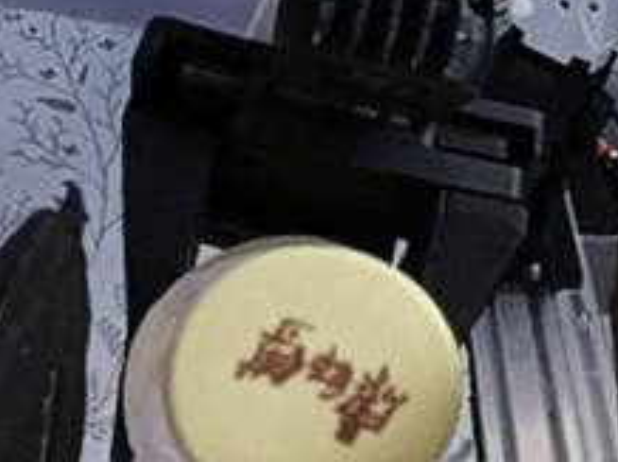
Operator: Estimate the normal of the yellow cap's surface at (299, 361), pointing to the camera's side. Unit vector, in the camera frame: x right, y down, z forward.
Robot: x=0.05, y=-0.18, z=-0.98
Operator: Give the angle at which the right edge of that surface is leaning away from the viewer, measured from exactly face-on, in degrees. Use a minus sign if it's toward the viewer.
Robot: 2
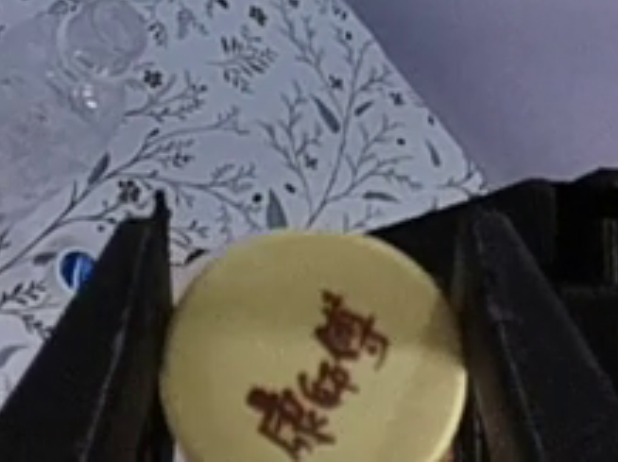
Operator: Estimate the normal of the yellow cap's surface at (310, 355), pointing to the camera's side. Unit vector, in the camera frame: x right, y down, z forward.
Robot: x=-0.01, y=-0.26, z=-0.96
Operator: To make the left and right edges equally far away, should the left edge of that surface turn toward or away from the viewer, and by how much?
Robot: Turn it toward the viewer by 1 deg
